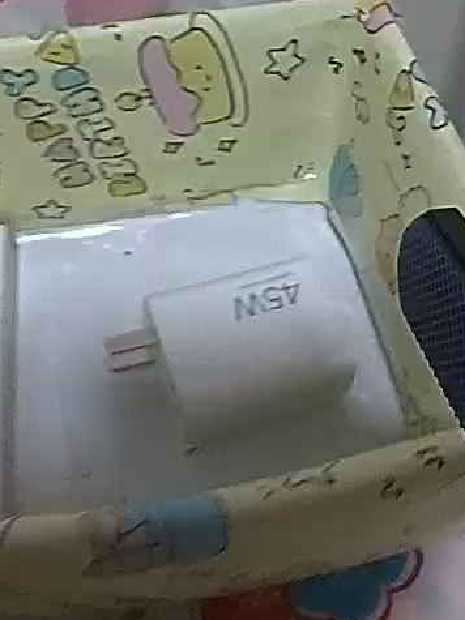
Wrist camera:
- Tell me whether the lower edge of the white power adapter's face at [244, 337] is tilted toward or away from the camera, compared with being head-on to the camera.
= toward the camera
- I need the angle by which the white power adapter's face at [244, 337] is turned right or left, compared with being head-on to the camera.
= right by 6°
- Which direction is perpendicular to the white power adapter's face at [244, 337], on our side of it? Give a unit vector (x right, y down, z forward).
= x=0.08, y=-0.47, z=-0.88
